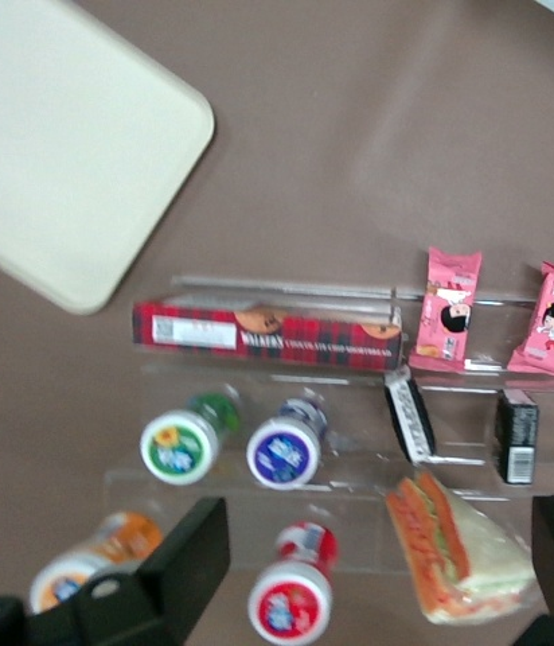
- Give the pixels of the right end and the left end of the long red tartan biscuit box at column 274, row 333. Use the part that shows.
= column 401, row 351 and column 132, row 313
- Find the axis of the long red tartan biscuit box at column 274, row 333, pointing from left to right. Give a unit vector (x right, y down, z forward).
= (0.96, 0.14, -0.24)
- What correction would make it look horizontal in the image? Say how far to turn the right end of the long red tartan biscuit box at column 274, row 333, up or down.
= Turn it 8 degrees up
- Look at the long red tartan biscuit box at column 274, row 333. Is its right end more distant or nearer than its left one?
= Nearer
